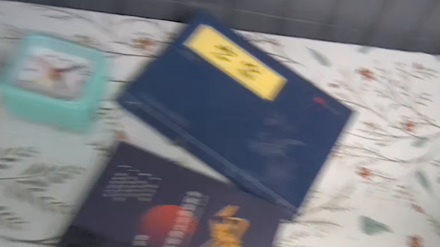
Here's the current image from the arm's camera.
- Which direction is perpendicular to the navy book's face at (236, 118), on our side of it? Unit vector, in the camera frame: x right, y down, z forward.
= (0.10, -0.53, -0.84)
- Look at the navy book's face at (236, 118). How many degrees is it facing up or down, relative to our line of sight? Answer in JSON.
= {"direction": "up", "degrees": 33}
